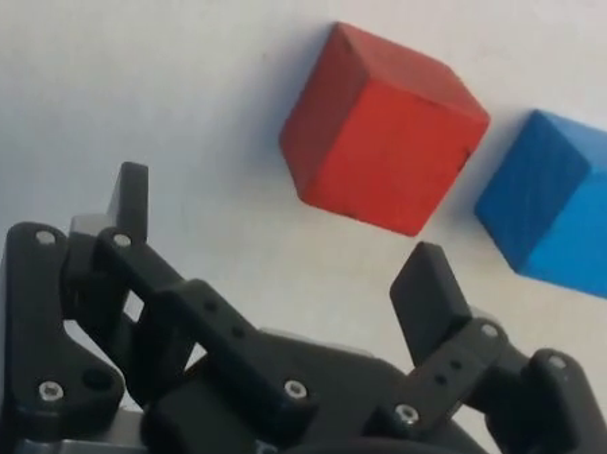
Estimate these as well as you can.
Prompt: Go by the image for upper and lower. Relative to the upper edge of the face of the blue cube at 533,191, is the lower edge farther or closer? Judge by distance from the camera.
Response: closer

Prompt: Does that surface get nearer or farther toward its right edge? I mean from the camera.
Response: nearer

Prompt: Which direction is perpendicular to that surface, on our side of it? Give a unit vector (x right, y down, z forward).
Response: (-0.90, -0.23, -0.38)

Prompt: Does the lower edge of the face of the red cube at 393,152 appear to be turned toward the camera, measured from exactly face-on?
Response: no

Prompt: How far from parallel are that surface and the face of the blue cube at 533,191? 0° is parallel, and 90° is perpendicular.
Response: 87 deg

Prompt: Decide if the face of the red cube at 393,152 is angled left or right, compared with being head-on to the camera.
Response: right

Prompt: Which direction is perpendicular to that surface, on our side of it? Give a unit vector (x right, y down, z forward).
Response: (0.14, 0.55, -0.82)

